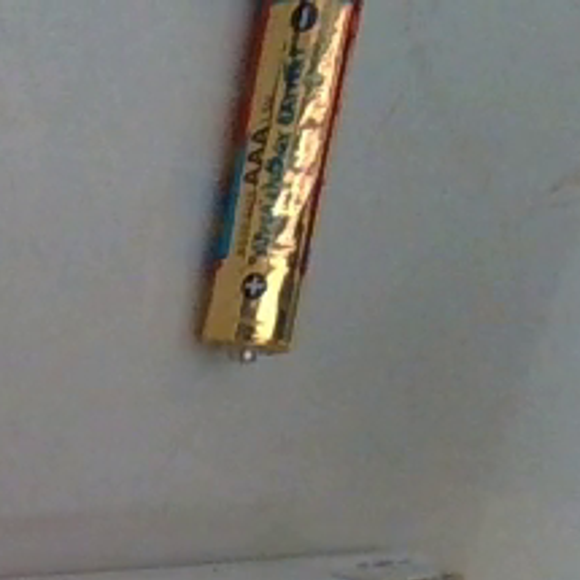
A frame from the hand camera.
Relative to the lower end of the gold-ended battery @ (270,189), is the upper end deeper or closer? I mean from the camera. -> Deeper.
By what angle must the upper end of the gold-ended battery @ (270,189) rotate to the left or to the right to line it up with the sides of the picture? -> Turn it to the left by 9 degrees.
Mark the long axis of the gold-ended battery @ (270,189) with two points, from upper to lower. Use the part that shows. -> (301,0) and (244,357)
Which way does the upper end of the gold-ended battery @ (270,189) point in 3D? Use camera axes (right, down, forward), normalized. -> (0.10, -0.98, 0.14)
